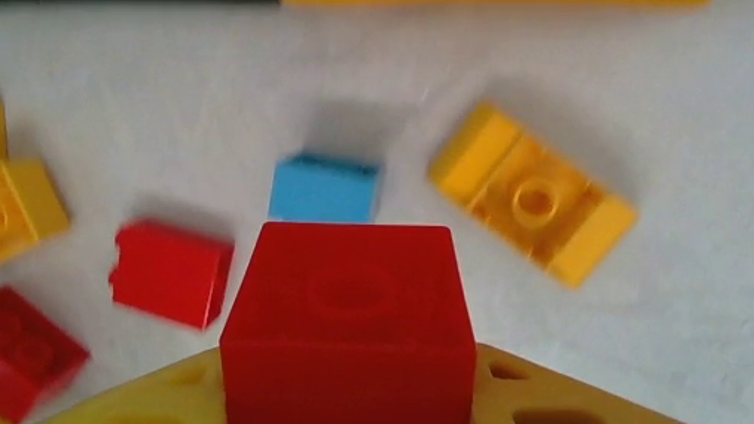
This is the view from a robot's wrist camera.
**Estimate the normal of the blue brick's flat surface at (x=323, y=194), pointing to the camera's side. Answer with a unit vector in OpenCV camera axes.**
x=-0.12, y=0.20, z=-0.97

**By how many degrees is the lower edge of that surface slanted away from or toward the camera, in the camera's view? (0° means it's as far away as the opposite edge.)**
Away by 10 deg.

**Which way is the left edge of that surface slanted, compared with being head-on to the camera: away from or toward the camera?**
Away.

